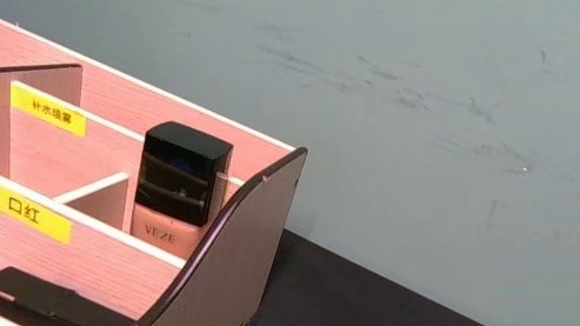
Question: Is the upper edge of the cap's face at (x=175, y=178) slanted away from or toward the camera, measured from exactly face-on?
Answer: Toward.

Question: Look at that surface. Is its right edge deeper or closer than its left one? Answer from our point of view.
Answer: Closer.

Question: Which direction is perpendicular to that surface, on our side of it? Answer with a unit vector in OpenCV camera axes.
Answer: [-0.26, 0.33, -0.91]

